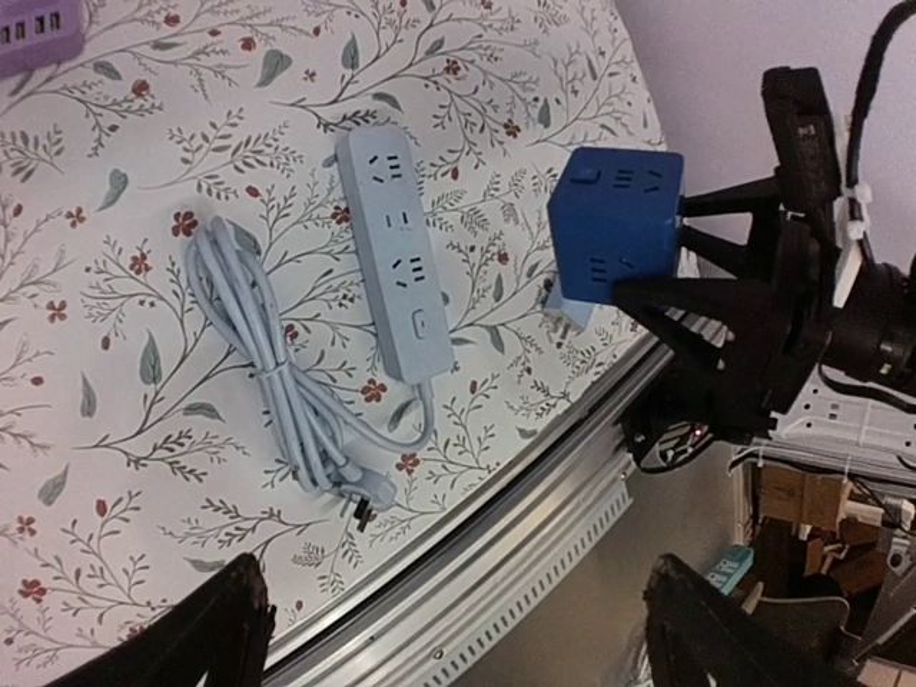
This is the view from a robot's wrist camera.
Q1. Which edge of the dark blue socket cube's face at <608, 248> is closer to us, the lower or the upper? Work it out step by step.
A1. Normal (right, down, forward): x=-0.49, y=0.68, z=-0.55
Result: Upper

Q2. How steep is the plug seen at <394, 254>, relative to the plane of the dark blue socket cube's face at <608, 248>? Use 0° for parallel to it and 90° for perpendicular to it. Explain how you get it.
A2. Ends: upper <369, 126>; lower <422, 382>
Axis, lower to upper (right, down, forward): x=-0.19, y=-0.96, z=-0.22
Other normal: x=-0.49, y=0.68, z=-0.55
Result: 26°

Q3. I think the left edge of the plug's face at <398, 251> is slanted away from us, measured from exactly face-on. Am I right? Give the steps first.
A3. Normal (right, down, forward): x=0.58, y=0.06, z=-0.81
Result: Nope

